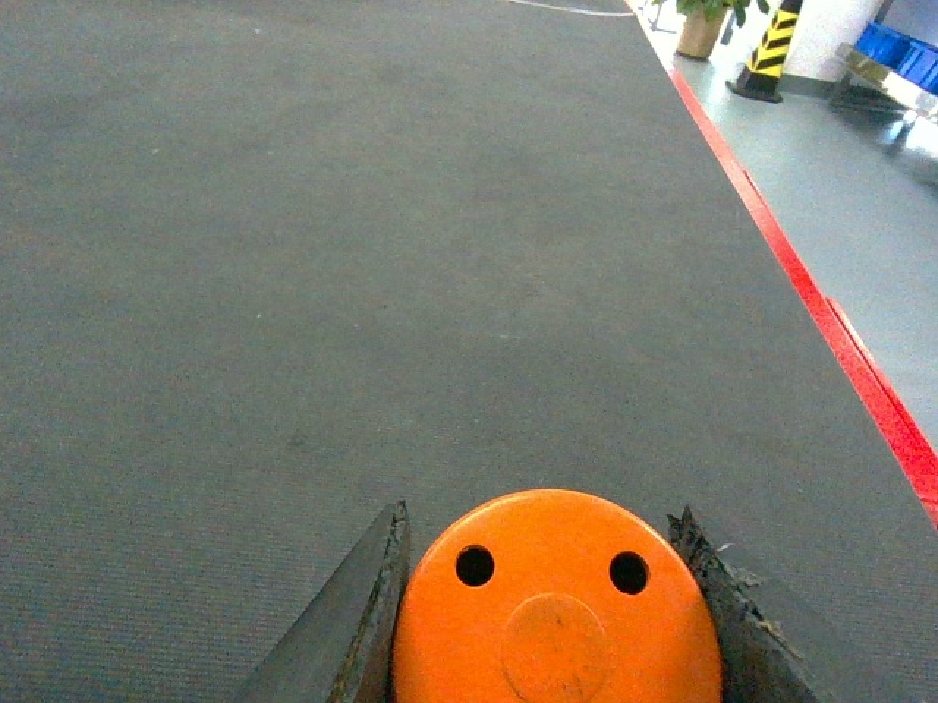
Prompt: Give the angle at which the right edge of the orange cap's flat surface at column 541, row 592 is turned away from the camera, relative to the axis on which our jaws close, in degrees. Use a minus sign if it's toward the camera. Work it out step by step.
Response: Normal (right, down, forward): x=-0.10, y=-0.59, z=-0.80
Line between the fingertips: x=1.00, y=0.01, z=-0.02
Result: -5

